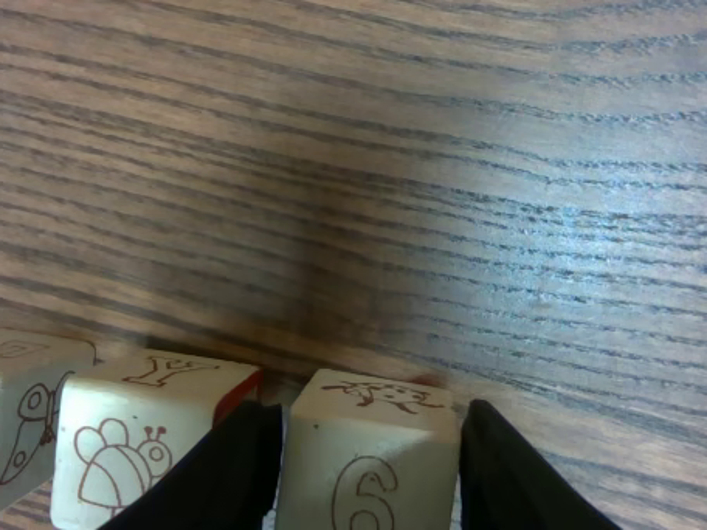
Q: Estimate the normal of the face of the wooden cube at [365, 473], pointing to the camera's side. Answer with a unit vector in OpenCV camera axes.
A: (-0.09, -0.01, -1.00)
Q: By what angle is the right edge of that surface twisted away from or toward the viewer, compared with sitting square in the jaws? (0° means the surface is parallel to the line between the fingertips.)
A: Toward by 5 degrees
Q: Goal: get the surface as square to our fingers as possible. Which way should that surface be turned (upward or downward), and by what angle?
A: Turn it down by 28 degrees
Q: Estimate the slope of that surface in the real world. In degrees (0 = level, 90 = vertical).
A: 4 degrees
